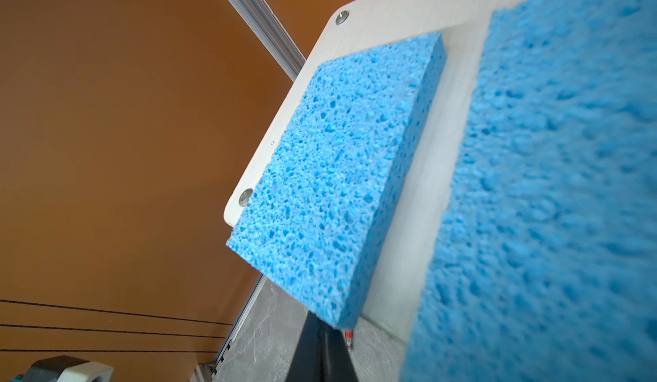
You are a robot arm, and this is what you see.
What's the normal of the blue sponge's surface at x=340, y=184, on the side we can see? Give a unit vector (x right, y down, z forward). [-0.51, -0.43, -0.74]
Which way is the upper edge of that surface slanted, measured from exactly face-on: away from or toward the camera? away from the camera
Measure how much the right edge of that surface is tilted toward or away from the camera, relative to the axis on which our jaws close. toward the camera by 33°
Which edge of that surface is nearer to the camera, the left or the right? the right edge
